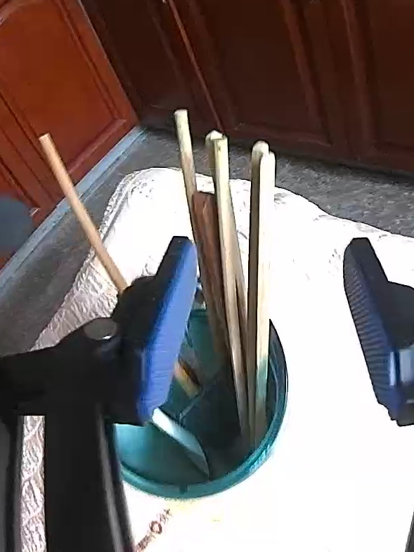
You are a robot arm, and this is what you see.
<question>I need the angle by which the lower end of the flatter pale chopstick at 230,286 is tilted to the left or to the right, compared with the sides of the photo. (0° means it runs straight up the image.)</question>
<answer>5° right</answer>
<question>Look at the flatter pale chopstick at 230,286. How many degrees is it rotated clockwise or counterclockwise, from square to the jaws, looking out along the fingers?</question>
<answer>2° CCW</answer>
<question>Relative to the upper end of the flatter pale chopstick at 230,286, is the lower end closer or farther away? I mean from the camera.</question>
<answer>Farther away</answer>
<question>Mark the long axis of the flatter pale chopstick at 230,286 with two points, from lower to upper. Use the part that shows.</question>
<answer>245,438 and 219,131</answer>
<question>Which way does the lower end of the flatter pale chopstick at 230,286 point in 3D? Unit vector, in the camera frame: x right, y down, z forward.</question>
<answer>(0.08, 0.82, 0.57)</answer>
